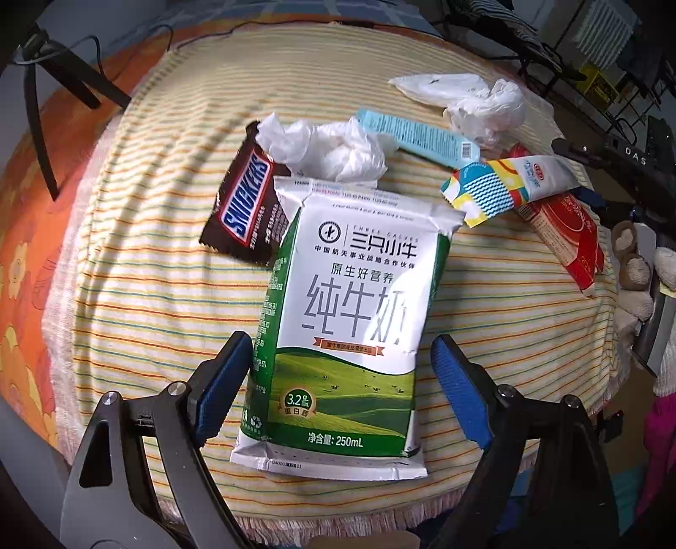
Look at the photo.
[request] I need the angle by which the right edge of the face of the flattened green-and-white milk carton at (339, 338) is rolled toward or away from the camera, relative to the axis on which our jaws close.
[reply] 0 deg
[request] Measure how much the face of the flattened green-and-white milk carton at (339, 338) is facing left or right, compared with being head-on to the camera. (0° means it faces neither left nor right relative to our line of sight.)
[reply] 1 deg right
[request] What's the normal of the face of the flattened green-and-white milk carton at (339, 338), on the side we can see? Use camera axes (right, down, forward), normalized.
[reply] x=0.01, y=-0.17, z=-0.98
